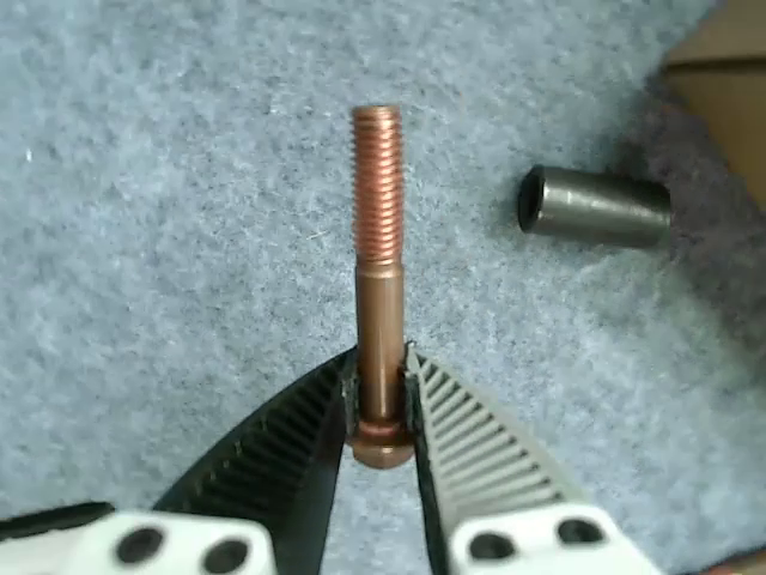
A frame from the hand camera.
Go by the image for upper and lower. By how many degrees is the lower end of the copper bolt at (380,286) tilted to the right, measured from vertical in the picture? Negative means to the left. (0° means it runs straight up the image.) 1
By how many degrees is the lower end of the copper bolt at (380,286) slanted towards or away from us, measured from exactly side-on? Away from us by 31 degrees.
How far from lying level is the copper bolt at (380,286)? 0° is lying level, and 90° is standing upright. 10 degrees.
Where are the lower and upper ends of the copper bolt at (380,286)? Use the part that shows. (383,467) and (377,105)
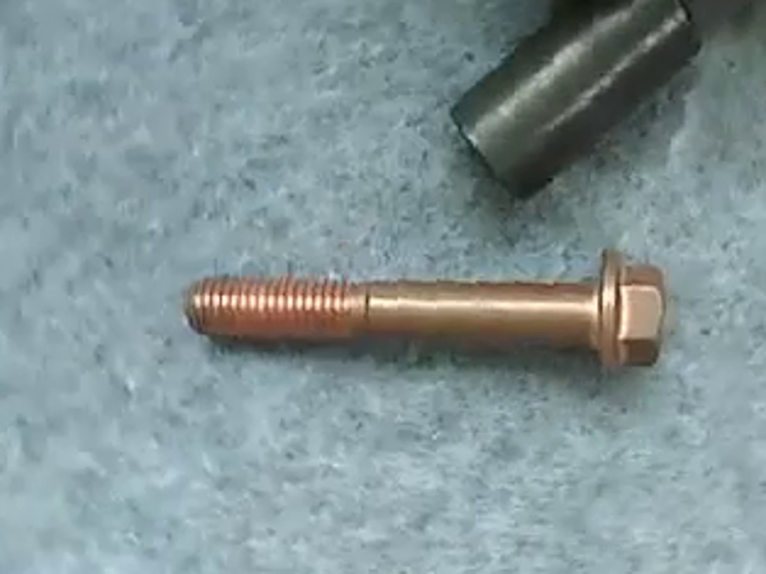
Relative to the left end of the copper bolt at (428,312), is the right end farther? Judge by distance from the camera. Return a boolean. False
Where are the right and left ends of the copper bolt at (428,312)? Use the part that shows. (664,318) and (186,306)
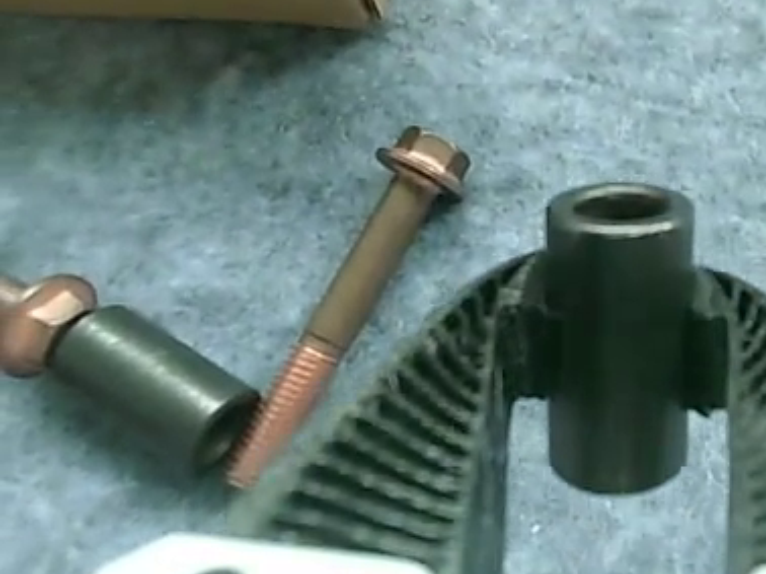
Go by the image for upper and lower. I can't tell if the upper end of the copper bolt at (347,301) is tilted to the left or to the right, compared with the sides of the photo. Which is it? To the right.
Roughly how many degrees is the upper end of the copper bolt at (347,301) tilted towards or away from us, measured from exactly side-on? 0 degrees.
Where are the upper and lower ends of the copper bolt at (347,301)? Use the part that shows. (443,138) and (238,488)
